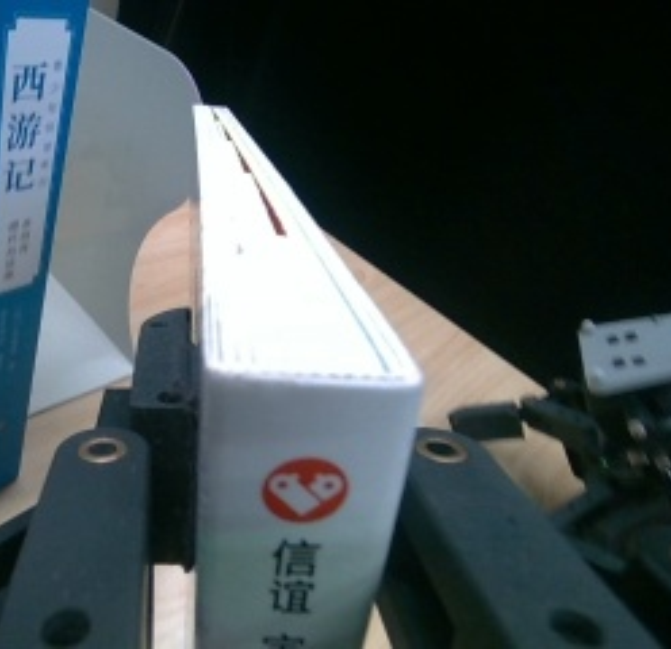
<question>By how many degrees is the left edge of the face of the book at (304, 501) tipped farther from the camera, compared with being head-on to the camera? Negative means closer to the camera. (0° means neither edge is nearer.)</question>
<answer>-11</answer>
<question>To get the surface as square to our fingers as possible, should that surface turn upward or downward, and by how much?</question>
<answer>turn it 7 degrees upward</answer>
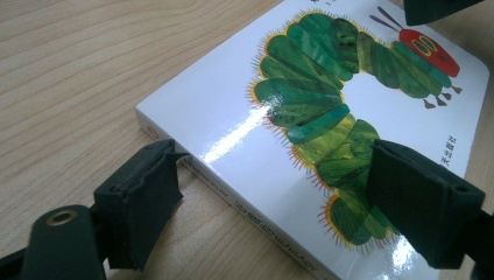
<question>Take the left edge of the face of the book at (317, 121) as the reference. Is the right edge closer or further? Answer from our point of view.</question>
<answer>further</answer>
